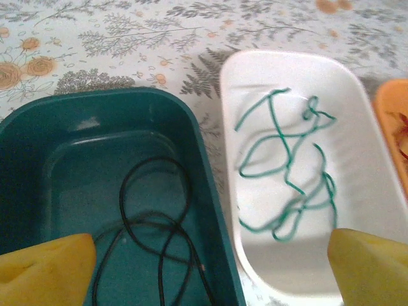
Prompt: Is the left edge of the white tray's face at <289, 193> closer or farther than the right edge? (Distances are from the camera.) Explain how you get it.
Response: Normal (right, down, forward): [0.14, -0.40, -0.91]
Result: Closer.

